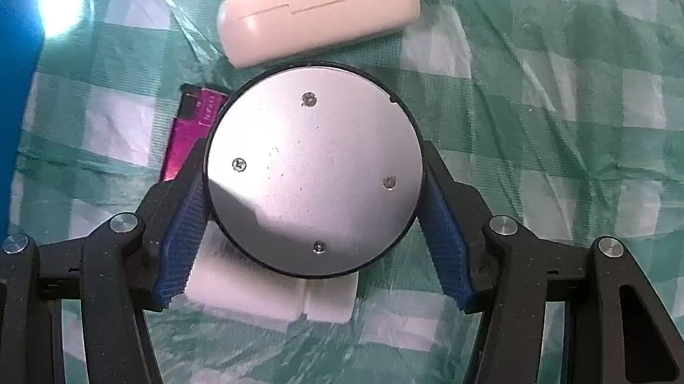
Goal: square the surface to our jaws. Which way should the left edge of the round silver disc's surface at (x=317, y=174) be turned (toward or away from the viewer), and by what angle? Turn it 1 degree toward the viewer
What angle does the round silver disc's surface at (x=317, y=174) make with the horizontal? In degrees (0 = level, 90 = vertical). 2 degrees
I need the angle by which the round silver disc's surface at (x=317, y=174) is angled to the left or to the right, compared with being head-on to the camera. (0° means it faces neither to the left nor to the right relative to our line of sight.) 0 degrees
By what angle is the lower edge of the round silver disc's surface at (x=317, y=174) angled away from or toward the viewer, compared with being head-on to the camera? 6 degrees away from the viewer
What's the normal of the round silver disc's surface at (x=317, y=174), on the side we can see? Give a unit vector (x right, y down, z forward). x=0.06, y=0.15, z=-0.99
